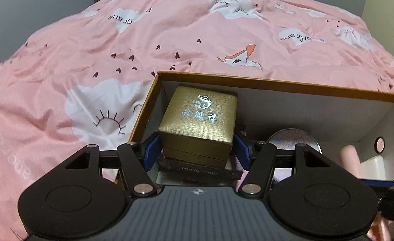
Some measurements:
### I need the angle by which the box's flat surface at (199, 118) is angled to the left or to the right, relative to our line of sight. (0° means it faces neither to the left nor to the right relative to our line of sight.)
2 degrees right.

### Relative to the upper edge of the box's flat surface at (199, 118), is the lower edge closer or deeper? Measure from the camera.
Closer.

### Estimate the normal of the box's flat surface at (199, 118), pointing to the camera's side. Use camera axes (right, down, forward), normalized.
[0.02, -0.58, -0.81]

